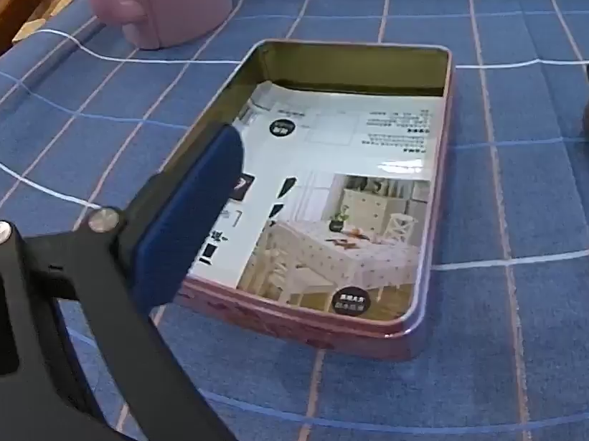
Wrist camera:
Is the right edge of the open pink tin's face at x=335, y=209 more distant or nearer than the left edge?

Nearer.

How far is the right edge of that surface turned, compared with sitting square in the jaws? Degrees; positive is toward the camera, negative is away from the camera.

3

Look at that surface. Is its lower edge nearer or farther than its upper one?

Nearer.

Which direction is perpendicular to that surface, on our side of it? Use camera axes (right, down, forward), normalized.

[-0.23, -0.58, -0.78]

